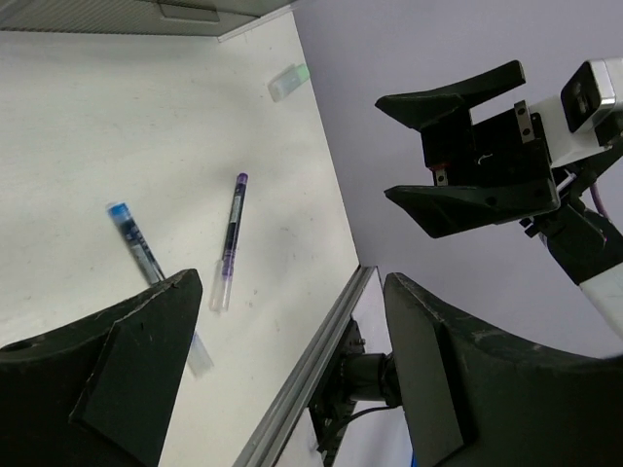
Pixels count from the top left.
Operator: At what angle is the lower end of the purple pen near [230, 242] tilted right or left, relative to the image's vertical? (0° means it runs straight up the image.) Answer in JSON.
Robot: {"direction": "left", "degrees": 11}
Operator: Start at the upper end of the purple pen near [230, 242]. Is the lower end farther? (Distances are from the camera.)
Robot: nope
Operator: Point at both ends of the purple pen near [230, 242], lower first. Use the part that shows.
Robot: [217, 312] and [243, 173]
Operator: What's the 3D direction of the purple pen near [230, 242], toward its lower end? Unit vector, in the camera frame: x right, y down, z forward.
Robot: x=-0.08, y=0.90, z=-0.43
